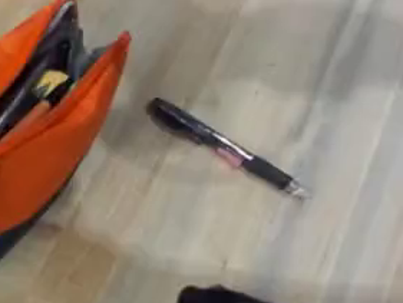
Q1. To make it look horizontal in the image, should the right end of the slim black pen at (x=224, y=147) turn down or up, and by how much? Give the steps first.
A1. Ends: right (x=307, y=195); left (x=148, y=104)
Result: turn it up by 30°

